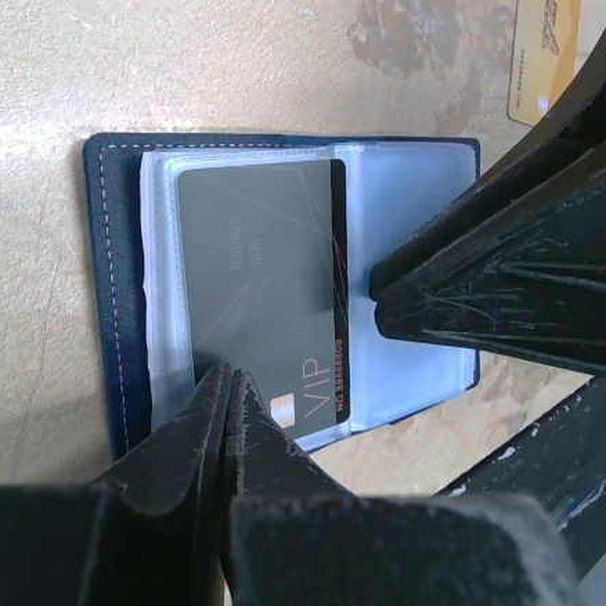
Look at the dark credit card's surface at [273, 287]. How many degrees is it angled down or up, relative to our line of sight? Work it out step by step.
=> Normal (right, down, forward): (0.62, 0.15, -0.77)
Result: 9° down.
